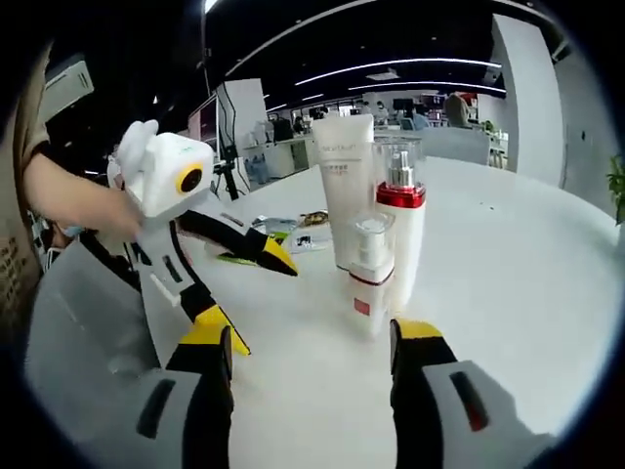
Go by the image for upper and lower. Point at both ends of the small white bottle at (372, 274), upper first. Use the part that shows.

(370, 212) and (371, 336)

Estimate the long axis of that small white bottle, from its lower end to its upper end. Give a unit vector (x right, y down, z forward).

[-0.16, -0.91, -0.37]

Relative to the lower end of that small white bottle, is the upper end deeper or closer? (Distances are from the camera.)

Closer.

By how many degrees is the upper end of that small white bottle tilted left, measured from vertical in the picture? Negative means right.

1

